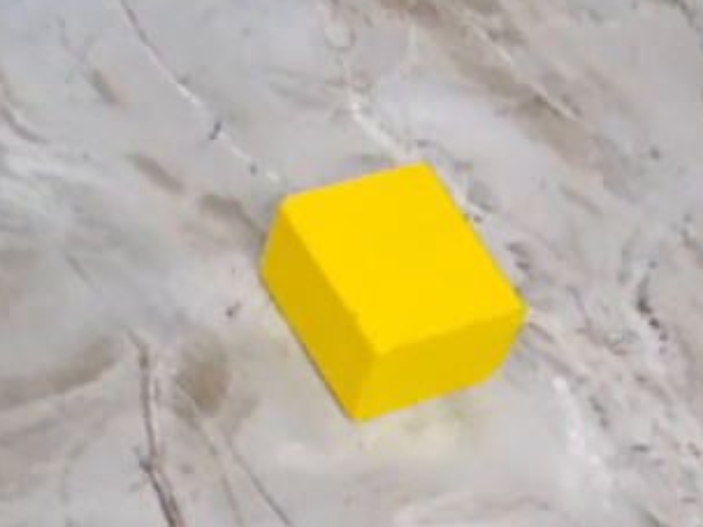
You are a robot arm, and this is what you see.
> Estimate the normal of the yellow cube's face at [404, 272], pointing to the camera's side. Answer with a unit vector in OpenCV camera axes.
x=0.26, y=-0.68, z=-0.68
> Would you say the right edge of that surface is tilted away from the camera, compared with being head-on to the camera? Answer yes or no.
yes
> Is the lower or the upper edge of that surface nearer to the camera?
lower
